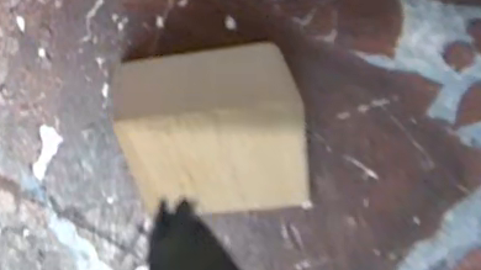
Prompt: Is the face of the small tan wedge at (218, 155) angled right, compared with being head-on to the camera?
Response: yes

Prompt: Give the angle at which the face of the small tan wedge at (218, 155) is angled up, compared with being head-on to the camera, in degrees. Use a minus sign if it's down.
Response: -67

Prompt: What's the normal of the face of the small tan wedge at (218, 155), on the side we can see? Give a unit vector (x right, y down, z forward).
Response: [0.16, 0.90, -0.40]

